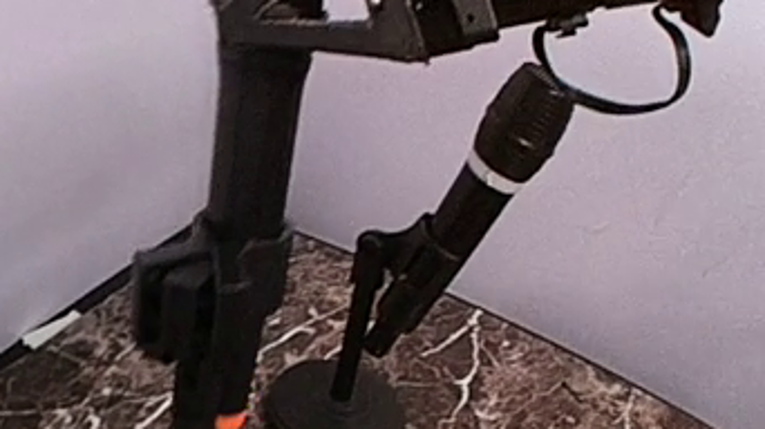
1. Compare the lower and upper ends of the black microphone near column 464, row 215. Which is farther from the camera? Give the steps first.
Ends: upper column 552, row 74; lower column 371, row 352
Axis, lower to upper (right, down, forward): (0.44, -0.74, -0.51)
Result: lower
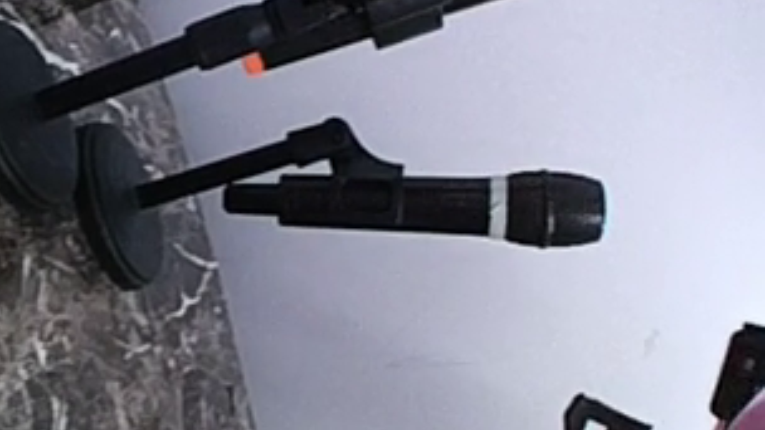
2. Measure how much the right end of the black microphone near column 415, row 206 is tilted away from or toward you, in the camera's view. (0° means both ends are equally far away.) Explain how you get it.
Ends: right column 605, row 215; left column 224, row 198
Axis, left to right (right, down, forward): (1.00, 0.04, -0.07)
Result: toward by 2°
